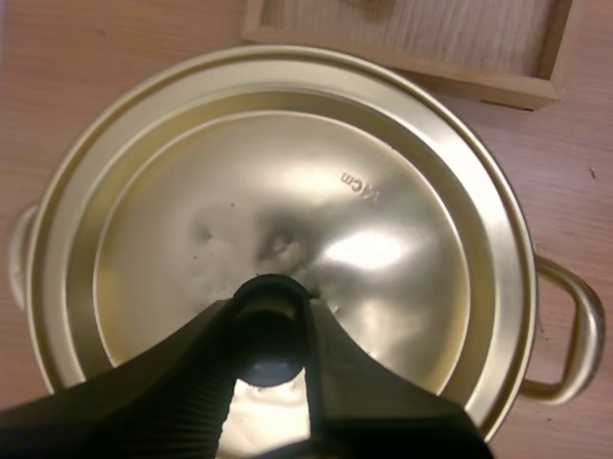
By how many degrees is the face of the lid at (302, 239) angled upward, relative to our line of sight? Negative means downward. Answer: -9
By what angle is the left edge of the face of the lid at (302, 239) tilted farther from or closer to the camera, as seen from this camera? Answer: farther from the camera by 2 deg
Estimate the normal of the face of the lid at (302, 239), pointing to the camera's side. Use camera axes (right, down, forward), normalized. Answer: [-0.03, 0.12, -0.99]
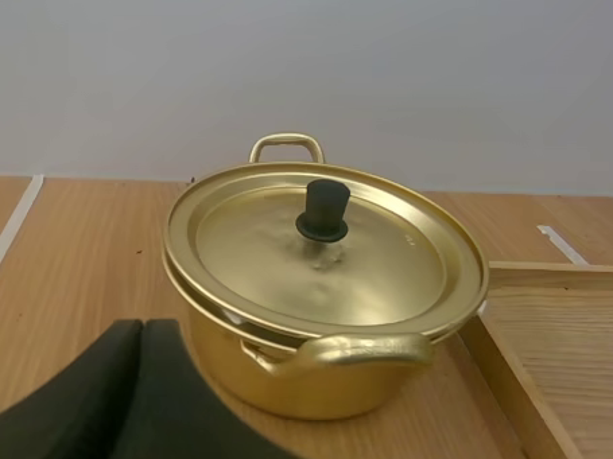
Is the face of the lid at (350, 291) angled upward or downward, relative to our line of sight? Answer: upward
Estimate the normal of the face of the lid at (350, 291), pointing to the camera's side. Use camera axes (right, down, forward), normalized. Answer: [0.14, -0.85, -0.51]
